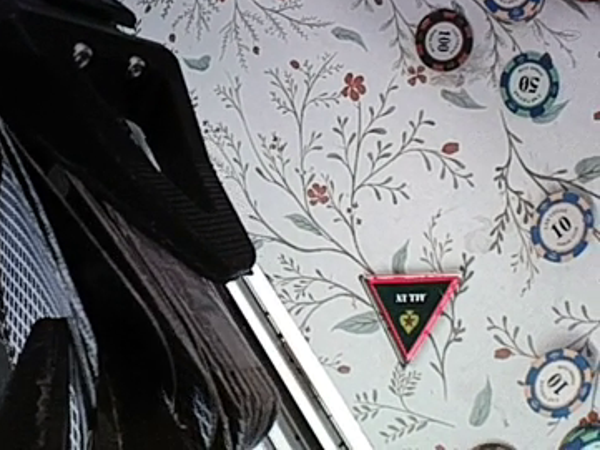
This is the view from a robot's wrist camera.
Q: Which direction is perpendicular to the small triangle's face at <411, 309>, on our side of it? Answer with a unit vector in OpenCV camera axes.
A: x=-0.39, y=-0.02, z=-0.92
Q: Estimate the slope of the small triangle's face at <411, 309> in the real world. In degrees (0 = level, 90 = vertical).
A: 1 deg
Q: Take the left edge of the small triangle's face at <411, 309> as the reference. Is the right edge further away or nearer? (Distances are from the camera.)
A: nearer
